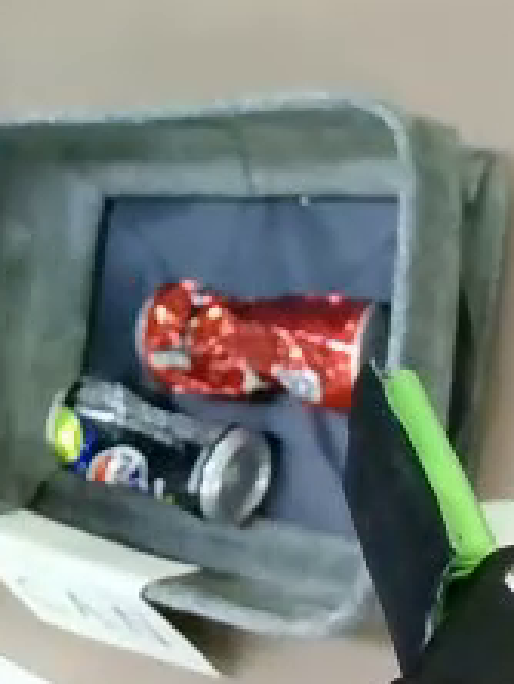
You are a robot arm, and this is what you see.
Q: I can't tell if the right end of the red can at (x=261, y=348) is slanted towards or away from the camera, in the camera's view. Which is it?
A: Towards.
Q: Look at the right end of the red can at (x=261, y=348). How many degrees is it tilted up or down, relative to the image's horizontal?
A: Down by 5 deg.
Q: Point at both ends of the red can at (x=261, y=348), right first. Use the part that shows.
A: (x=385, y=357) and (x=138, y=337)
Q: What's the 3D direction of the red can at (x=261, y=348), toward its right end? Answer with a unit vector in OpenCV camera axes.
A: (0.84, 0.07, -0.53)
